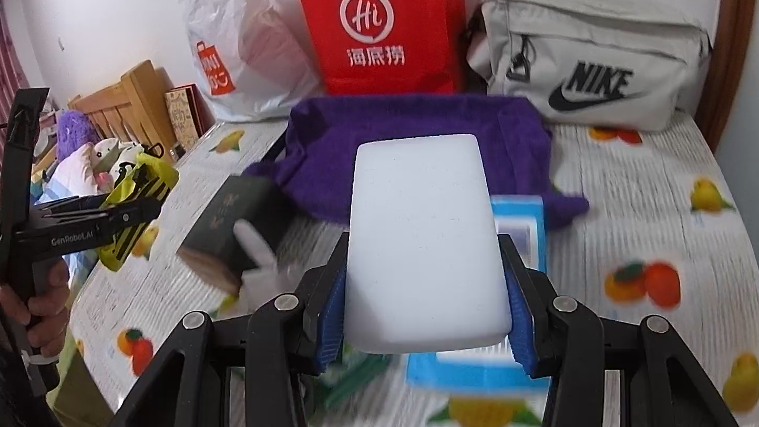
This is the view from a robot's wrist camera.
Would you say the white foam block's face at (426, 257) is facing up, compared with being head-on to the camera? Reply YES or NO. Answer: YES
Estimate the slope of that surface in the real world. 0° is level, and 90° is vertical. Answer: 12 degrees.
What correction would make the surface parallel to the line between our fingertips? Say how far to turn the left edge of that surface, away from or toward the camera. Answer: Turn it 4 degrees toward the camera.
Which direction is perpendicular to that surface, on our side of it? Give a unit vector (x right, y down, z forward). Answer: [-0.18, -0.48, -0.86]
